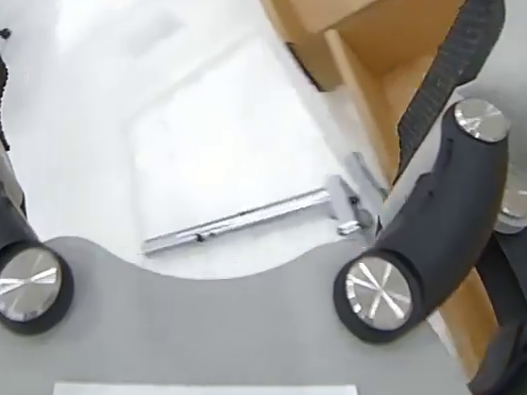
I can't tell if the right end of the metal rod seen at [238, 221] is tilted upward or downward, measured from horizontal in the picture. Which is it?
Up

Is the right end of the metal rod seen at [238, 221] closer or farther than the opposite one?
Closer

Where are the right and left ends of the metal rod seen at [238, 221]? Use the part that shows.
[329, 194] and [142, 249]

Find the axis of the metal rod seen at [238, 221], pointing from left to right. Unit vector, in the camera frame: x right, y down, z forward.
[0.87, -0.25, -0.43]

